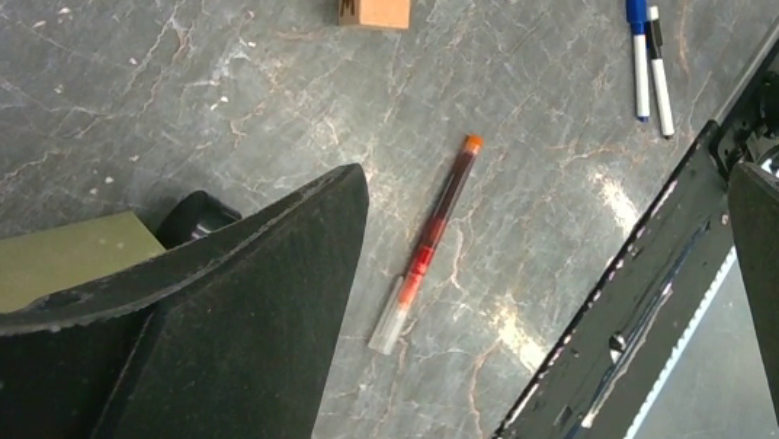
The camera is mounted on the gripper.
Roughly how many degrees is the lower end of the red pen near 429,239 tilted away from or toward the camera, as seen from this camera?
3 degrees toward.

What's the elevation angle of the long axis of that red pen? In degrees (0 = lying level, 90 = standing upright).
1 degree.

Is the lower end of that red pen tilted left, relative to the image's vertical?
Yes.

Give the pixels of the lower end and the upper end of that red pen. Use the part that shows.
378,351 and 476,136

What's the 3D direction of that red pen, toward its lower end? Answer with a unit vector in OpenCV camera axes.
[-0.41, 0.91, -0.05]

